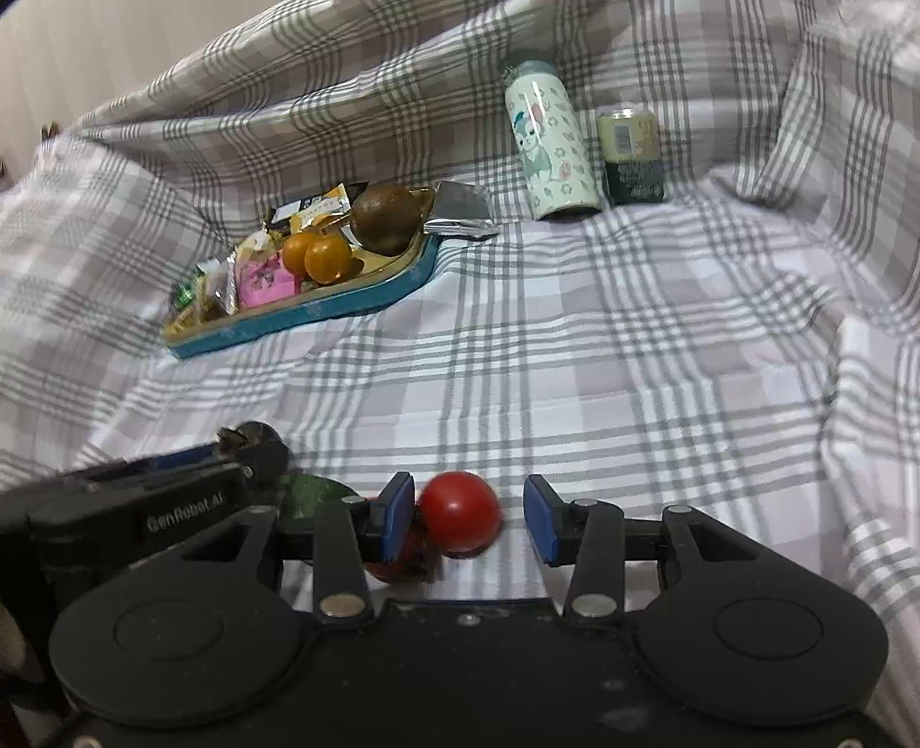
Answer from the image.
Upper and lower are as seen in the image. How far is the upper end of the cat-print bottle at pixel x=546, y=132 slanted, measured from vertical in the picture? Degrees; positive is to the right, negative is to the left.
-16
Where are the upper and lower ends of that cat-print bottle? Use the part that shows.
x=522, y=51 and x=568, y=215
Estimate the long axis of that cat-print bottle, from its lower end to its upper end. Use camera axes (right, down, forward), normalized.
x=-0.16, y=-0.99, z=0.01
